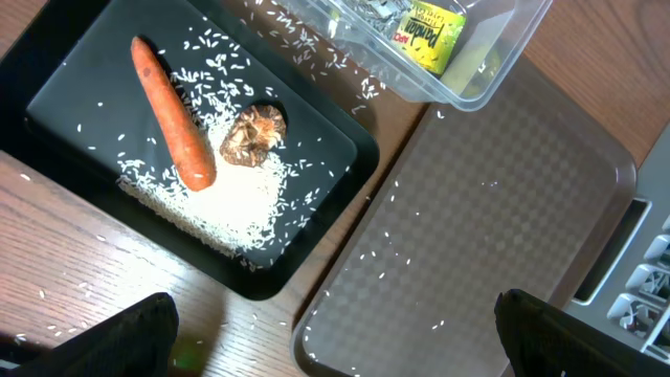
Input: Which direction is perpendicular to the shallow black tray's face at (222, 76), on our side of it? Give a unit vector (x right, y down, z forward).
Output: x=0.21, y=0.16, z=-0.96
